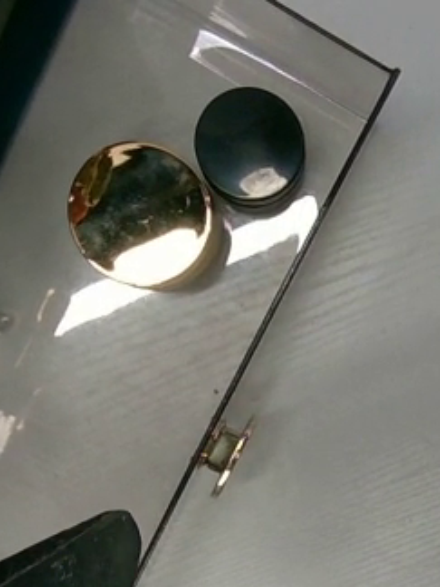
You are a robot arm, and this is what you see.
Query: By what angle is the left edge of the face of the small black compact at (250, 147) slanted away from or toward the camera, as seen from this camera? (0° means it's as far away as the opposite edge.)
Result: 3 deg away from the camera
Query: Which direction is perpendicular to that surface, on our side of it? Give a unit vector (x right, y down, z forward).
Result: x=-0.10, y=-0.06, z=-0.99
